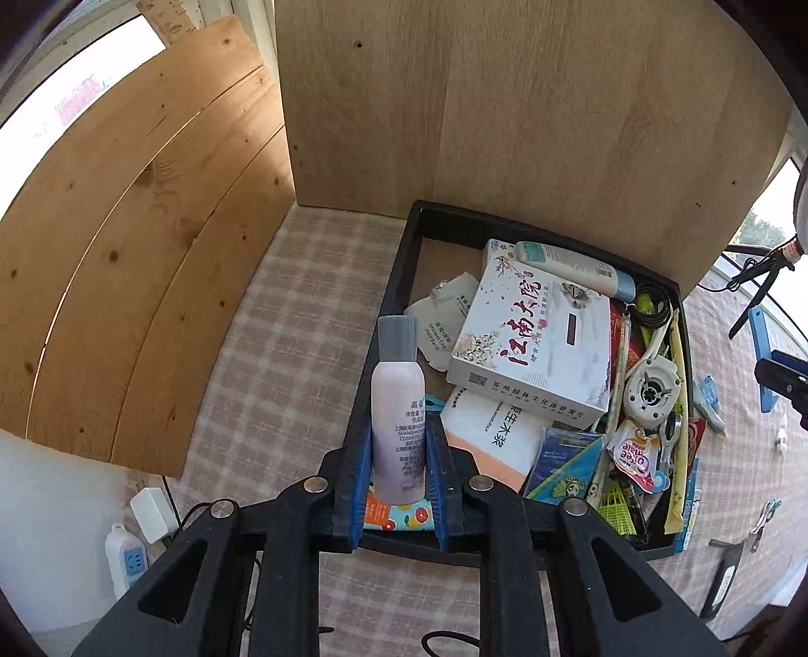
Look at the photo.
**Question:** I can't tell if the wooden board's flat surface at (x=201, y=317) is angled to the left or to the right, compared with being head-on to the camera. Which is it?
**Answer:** Right

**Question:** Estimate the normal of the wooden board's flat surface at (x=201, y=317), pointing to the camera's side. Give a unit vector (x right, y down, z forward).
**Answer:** x=0.94, y=0.12, z=-0.30

